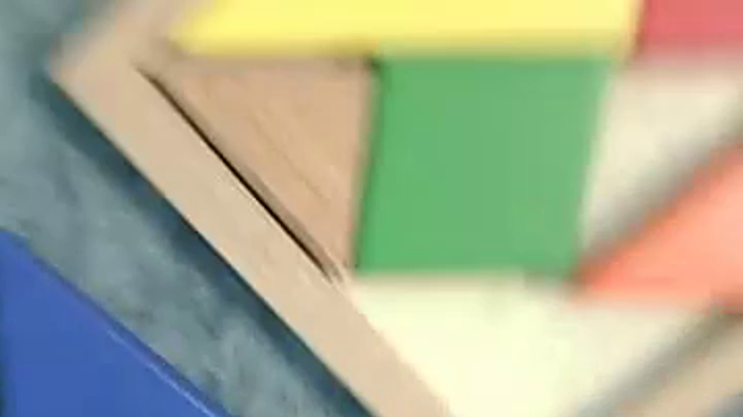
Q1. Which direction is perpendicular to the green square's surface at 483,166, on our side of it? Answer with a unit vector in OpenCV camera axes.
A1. [0.21, 0.11, -0.97]

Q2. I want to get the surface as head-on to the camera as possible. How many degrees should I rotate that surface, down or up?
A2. Turn it 5 deg up.

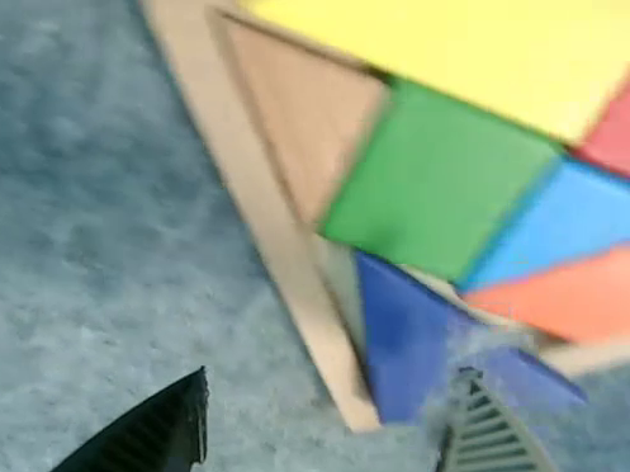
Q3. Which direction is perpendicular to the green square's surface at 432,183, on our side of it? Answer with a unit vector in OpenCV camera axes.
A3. [0.06, 0.42, -0.90]

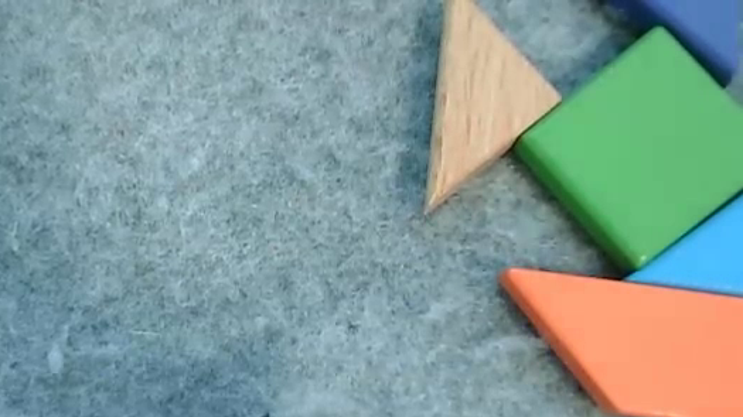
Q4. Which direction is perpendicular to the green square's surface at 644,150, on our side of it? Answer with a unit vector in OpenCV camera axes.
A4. [-0.01, -0.28, -0.96]

